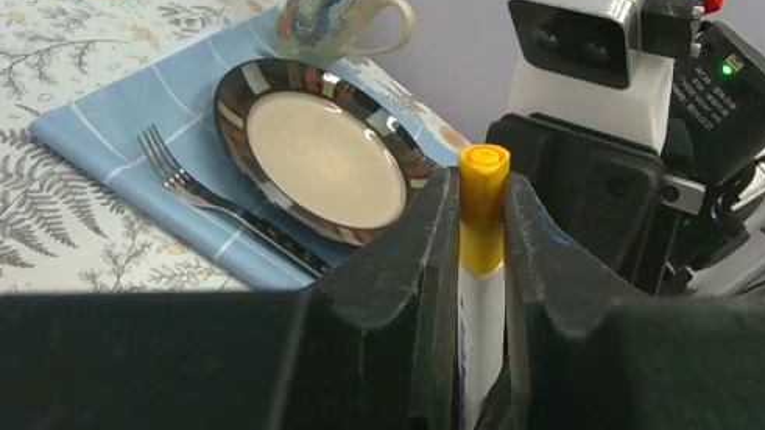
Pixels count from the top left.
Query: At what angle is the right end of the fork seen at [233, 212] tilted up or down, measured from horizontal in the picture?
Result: Down by 32°.
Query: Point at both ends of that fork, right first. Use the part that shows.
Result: [329, 272] and [129, 147]
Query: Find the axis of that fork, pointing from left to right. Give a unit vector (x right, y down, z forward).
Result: x=0.83, y=0.54, z=0.13
